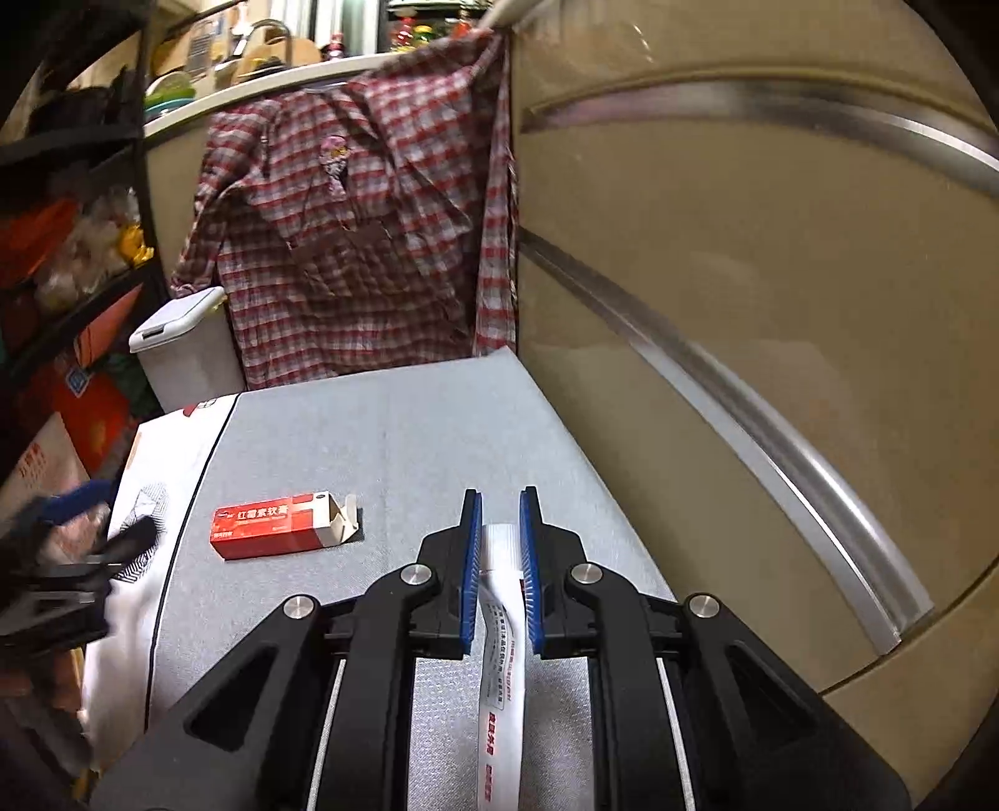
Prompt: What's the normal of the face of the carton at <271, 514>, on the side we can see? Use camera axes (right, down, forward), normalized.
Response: x=0.04, y=-0.78, z=-0.63

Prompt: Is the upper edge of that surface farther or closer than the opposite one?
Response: farther

